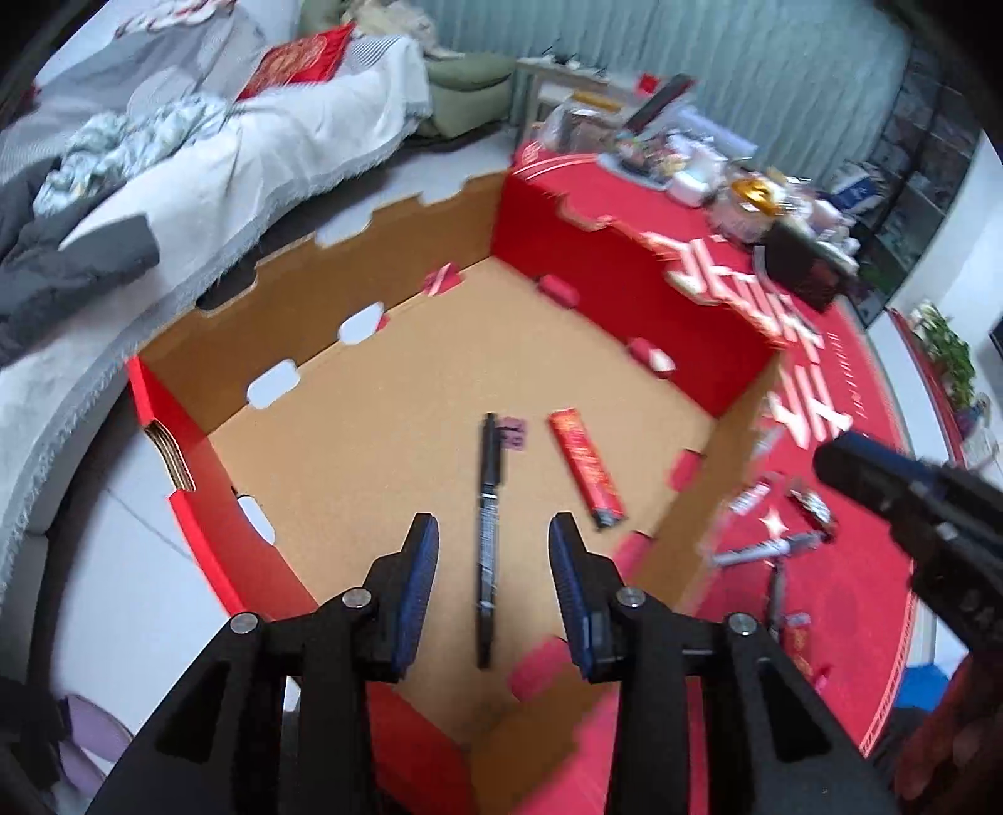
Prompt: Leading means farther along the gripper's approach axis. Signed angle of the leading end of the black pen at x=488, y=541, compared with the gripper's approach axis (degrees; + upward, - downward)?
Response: 45

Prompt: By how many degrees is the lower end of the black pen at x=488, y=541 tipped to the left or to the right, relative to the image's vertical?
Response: 2° left

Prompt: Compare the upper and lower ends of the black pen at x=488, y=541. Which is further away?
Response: upper

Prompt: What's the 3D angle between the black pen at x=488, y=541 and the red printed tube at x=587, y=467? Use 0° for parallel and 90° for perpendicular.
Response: 21°

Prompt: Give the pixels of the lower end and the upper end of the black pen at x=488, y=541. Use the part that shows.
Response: x=483, y=669 and x=492, y=412

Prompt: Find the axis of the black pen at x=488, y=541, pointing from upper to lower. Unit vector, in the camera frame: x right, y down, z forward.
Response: [-0.02, 0.84, -0.54]

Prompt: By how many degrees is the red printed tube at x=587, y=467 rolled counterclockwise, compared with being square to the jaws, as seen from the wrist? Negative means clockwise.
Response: 25

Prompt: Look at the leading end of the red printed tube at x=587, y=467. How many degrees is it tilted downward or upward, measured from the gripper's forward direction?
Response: 46° up

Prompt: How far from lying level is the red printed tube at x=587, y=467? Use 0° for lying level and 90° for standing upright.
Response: 0°

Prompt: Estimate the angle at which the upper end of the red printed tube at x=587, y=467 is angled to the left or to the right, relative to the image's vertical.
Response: 25° left

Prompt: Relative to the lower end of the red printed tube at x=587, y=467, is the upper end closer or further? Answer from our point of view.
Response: further

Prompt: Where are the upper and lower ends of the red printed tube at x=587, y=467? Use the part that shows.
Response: x=559, y=409 and x=613, y=525

